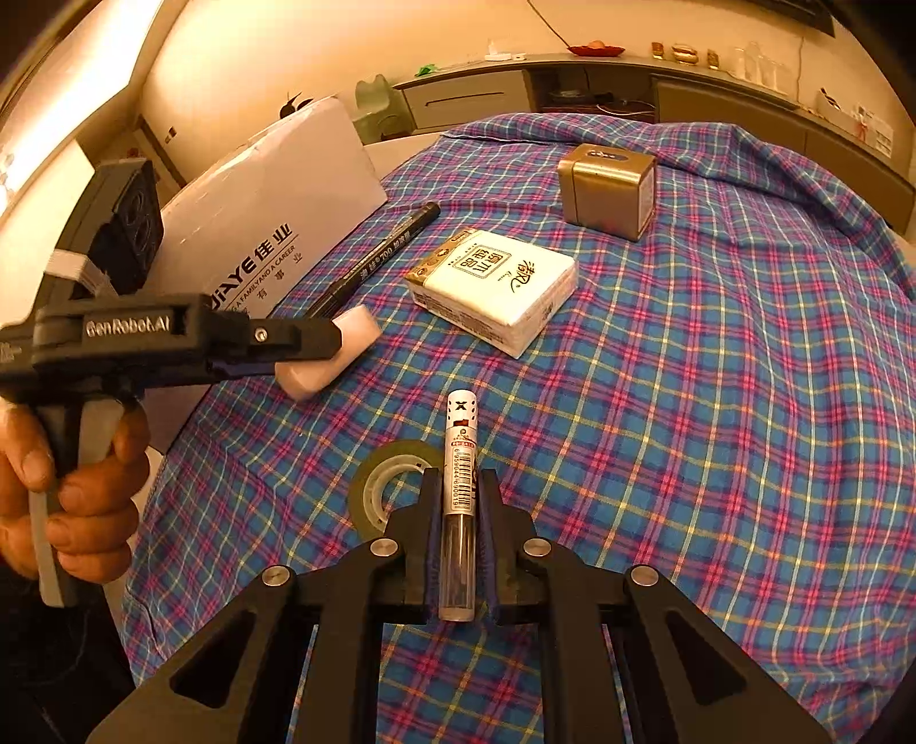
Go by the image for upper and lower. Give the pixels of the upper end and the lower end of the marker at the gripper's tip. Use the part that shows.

(460, 389) and (457, 621)

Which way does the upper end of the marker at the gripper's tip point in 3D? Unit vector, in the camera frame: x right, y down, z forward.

(0.01, -0.82, 0.57)

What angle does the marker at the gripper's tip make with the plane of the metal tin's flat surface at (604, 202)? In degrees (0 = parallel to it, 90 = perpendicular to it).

52°

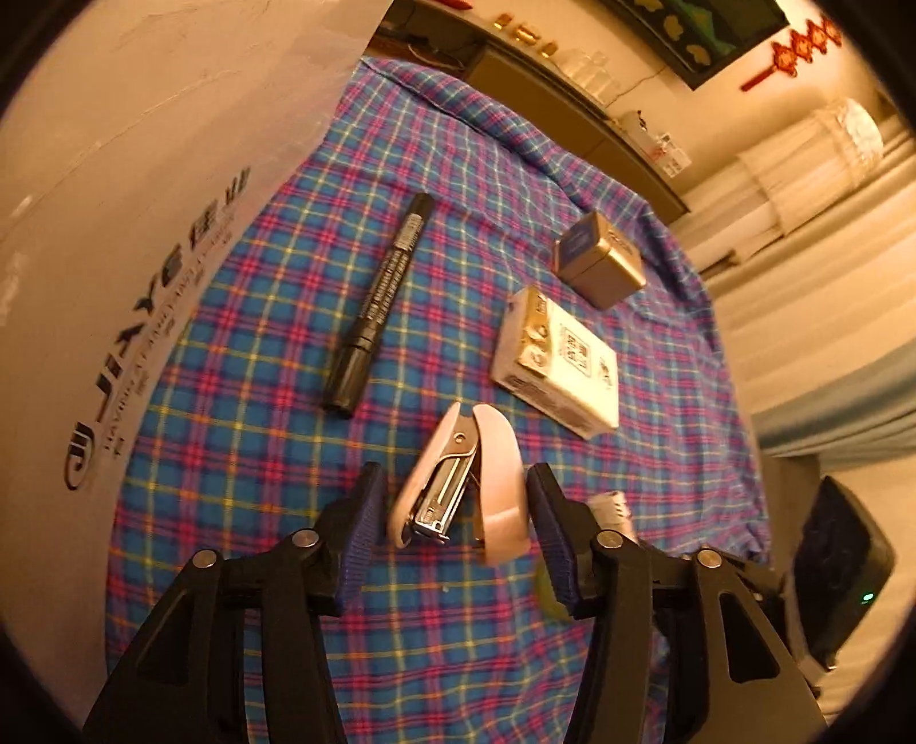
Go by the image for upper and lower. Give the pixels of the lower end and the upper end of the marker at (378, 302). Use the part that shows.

(334, 413) and (429, 194)

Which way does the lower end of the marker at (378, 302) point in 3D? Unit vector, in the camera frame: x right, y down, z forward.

(-0.20, 0.85, -0.48)

